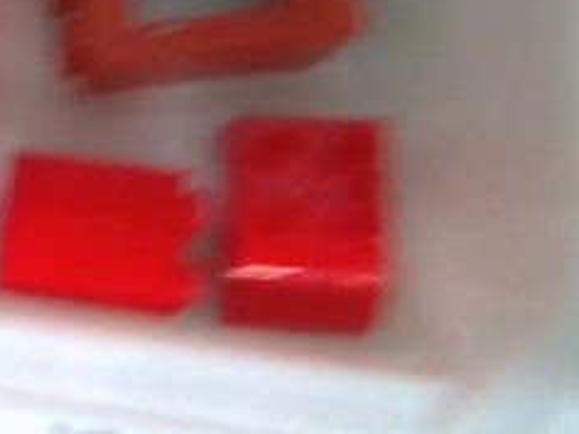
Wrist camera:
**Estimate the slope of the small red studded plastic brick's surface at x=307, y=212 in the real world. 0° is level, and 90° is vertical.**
1°.

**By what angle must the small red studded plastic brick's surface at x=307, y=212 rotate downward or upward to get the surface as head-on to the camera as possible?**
Turn it 6° down.

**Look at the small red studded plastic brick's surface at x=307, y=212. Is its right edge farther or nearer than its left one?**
Farther.

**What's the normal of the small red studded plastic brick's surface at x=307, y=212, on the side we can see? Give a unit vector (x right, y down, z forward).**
[0.25, -0.10, -0.96]

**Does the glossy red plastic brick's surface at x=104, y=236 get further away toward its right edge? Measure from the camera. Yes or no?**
Yes.

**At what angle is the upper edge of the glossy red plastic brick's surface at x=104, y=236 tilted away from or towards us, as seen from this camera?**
5° away.

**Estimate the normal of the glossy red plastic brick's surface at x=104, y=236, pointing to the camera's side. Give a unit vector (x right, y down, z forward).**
[0.30, -0.11, -0.95]

